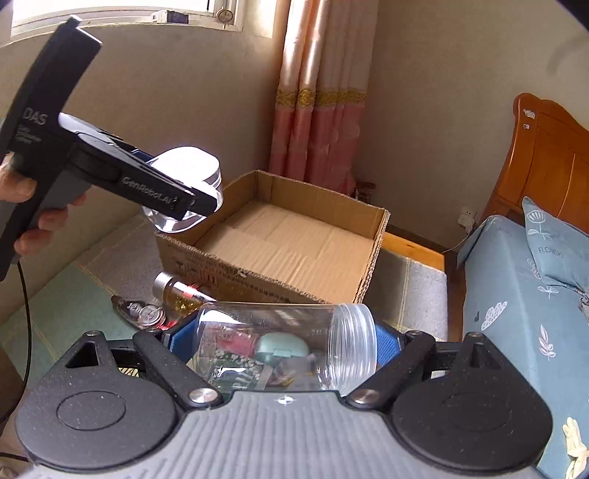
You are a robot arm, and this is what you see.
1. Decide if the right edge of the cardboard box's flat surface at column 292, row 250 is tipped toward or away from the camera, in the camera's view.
away
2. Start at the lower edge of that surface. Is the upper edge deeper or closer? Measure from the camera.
deeper
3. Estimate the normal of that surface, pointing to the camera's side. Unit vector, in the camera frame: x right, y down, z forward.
[0.15, -0.81, -0.57]
